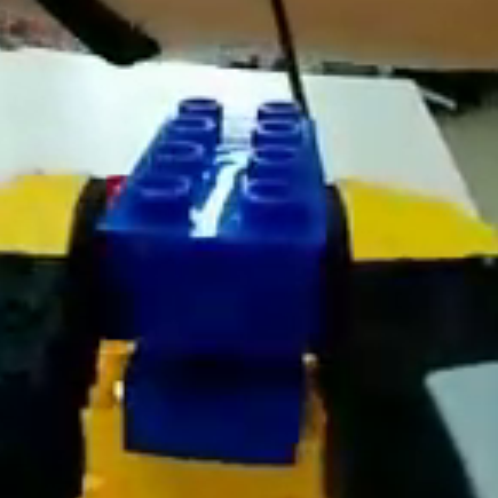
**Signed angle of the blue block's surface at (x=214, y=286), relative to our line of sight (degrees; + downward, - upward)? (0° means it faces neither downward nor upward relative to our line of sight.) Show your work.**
Normal (right, down, forward): [-0.09, 0.56, -0.82]
Result: 37

